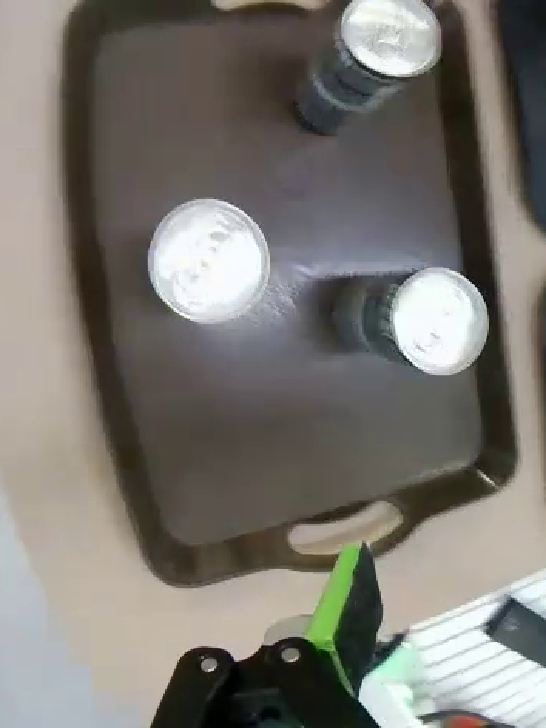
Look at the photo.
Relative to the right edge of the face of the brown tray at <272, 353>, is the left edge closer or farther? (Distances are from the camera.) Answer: closer
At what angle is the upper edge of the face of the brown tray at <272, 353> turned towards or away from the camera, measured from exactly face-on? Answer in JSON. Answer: {"direction": "towards", "degrees": 5}
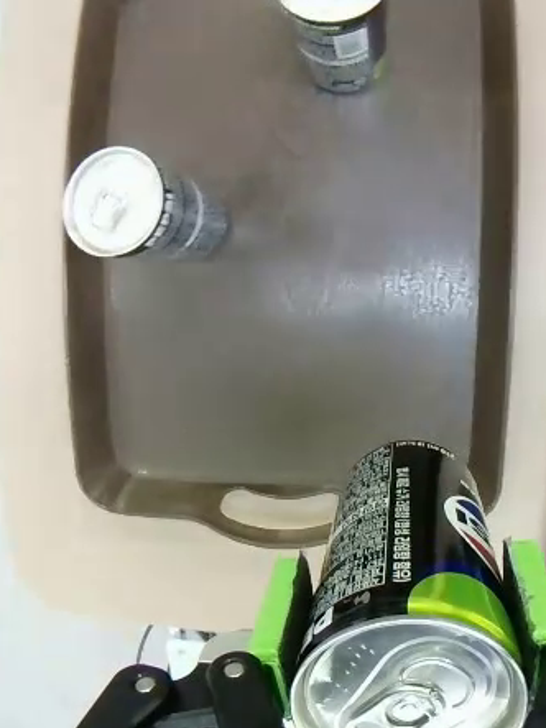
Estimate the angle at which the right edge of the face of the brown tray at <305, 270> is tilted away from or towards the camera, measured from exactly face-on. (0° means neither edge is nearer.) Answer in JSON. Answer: {"direction": "towards", "degrees": 7}
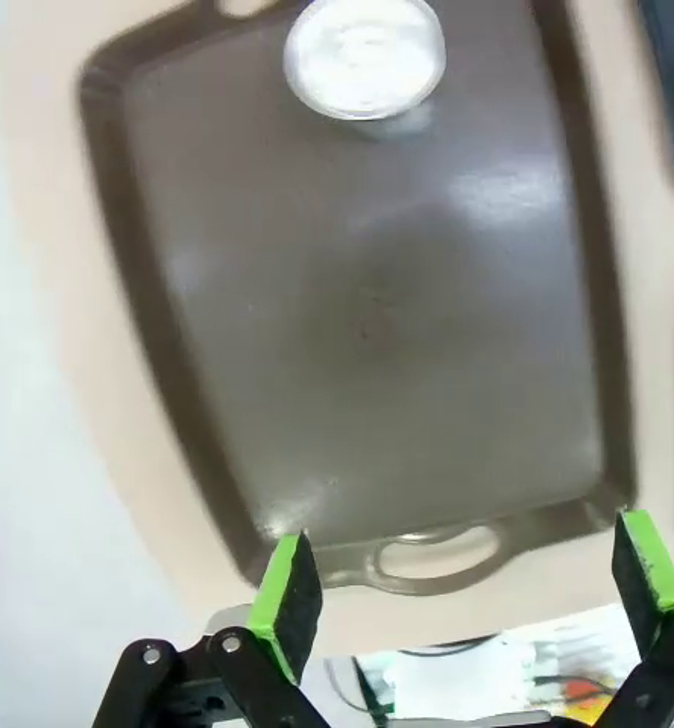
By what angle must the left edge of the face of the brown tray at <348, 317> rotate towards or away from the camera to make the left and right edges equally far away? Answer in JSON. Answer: {"turn": "towards", "degrees": 8}
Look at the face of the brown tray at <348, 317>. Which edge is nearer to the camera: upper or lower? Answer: upper
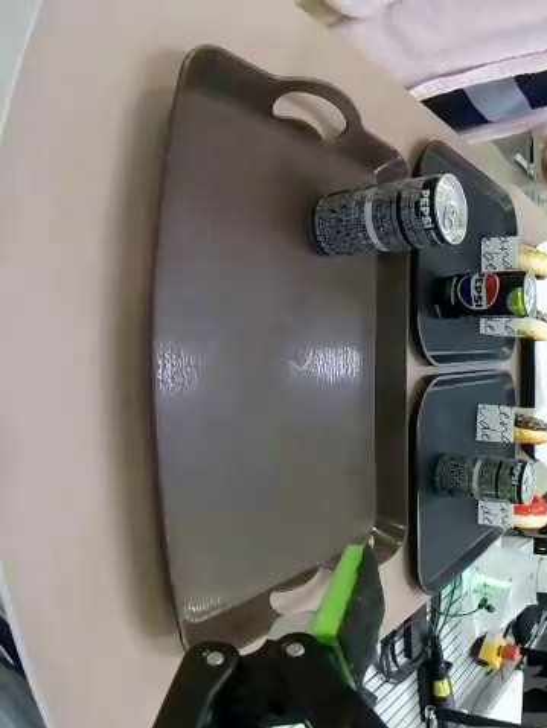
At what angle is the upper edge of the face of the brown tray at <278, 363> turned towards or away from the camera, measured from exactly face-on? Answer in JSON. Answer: {"direction": "towards", "degrees": 1}
